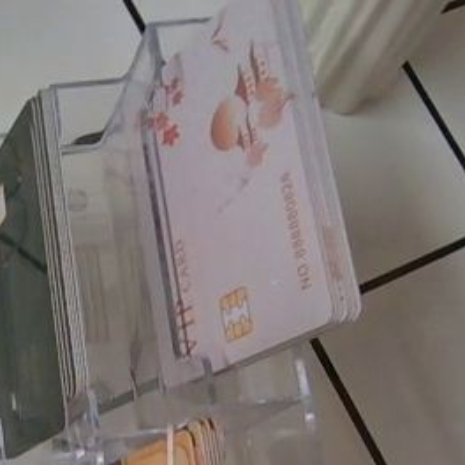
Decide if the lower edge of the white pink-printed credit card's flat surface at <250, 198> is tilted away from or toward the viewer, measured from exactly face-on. toward
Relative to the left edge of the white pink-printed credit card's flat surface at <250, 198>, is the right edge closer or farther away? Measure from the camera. closer
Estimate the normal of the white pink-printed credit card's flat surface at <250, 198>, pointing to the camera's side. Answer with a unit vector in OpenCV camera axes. (-0.67, -0.21, -0.71)
